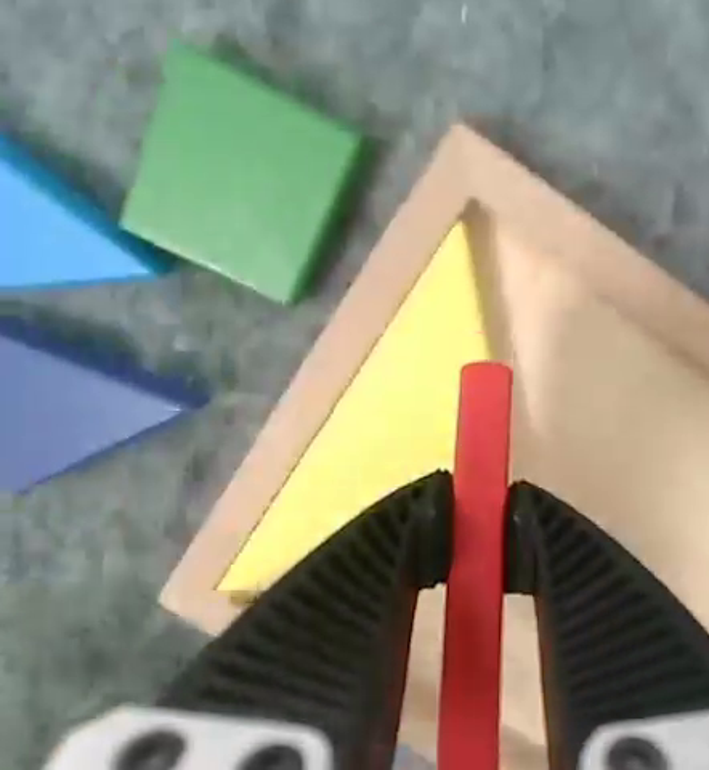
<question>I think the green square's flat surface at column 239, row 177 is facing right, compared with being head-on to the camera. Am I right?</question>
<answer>No</answer>
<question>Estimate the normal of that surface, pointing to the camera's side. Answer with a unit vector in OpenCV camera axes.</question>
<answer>(-0.24, 0.29, -0.93)</answer>
